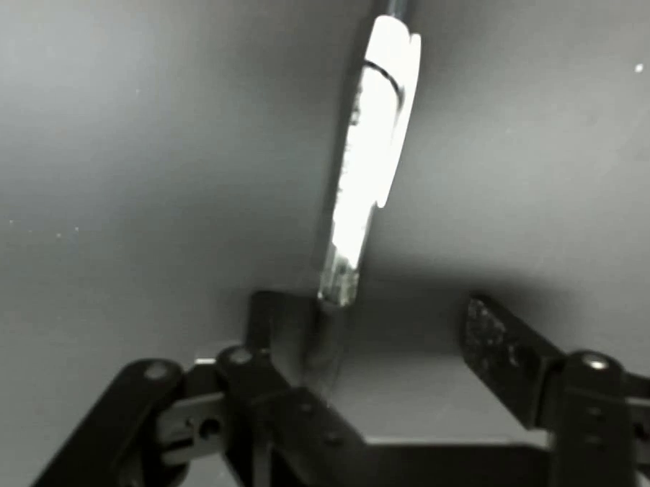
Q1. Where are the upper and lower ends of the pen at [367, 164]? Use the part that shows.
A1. [407, 0] and [332, 309]

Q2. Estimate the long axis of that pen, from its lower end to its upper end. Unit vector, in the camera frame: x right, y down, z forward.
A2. [0.20, -0.92, -0.34]

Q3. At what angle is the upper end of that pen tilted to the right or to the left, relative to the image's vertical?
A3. 14 degrees right.

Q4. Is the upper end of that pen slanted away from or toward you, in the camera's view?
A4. Toward.

